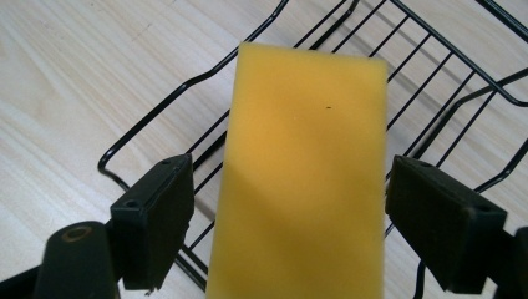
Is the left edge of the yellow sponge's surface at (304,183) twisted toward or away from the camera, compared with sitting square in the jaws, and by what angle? 0°
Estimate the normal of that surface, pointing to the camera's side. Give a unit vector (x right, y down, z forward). x=0.01, y=-0.19, z=-0.98
